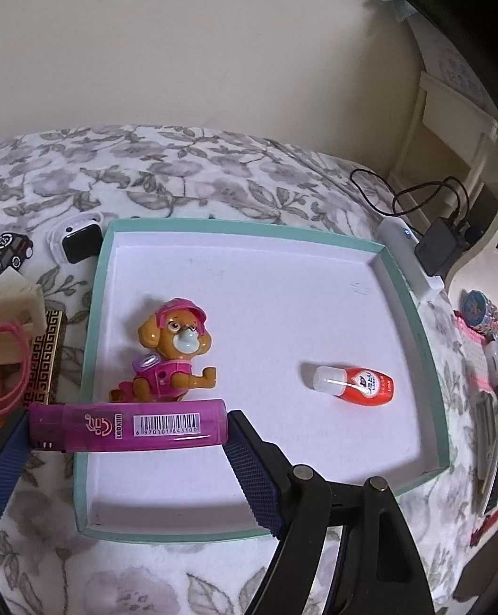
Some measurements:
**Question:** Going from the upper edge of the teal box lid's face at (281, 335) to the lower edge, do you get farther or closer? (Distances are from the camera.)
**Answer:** closer

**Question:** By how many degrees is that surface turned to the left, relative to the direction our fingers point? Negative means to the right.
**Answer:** 7

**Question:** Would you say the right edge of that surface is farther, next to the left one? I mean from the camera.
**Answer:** yes

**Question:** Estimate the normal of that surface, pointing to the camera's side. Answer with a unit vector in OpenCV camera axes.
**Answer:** x=0.28, y=-0.55, z=-0.79

